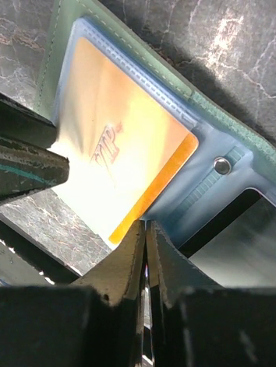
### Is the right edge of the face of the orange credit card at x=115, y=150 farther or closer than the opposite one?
Closer.

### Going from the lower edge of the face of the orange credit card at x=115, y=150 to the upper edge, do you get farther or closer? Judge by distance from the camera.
Closer.

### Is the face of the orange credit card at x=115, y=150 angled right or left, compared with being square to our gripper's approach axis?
Left.

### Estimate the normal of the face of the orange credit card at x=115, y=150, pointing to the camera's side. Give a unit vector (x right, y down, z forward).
(-0.58, 0.46, -0.67)

